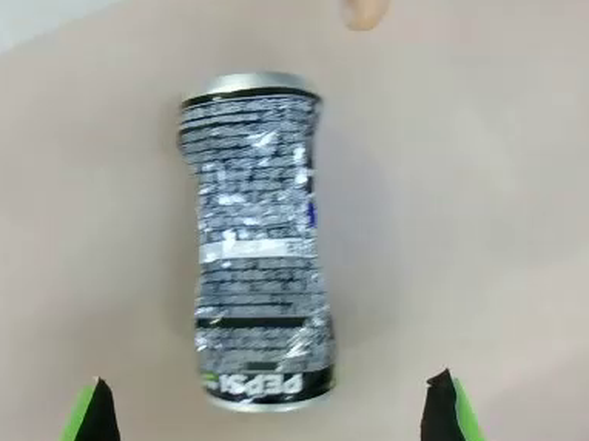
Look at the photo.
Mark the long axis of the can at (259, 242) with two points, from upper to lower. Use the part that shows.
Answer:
(250, 73) and (267, 411)
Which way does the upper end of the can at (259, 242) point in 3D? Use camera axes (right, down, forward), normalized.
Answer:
[-0.04, -0.99, -0.10]
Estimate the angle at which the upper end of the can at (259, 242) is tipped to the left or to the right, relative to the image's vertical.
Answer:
3° to the left
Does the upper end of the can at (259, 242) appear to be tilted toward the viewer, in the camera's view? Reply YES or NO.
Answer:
YES
